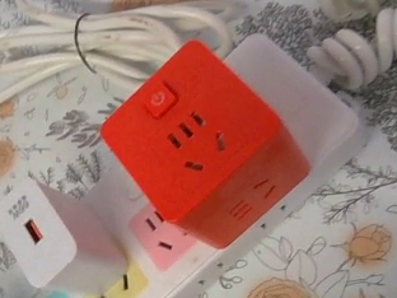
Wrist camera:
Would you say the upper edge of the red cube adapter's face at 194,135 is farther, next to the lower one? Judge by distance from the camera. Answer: yes
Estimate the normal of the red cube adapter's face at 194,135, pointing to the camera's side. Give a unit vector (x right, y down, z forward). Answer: x=-0.35, y=-0.32, z=-0.88
